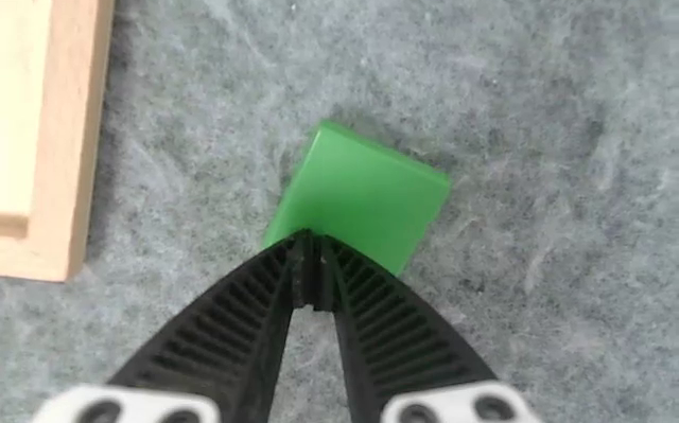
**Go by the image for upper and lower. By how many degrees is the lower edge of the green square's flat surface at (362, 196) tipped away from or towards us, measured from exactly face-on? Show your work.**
Normal (right, down, forward): [0.03, 0.34, -0.94]
Result: away from us by 18 degrees

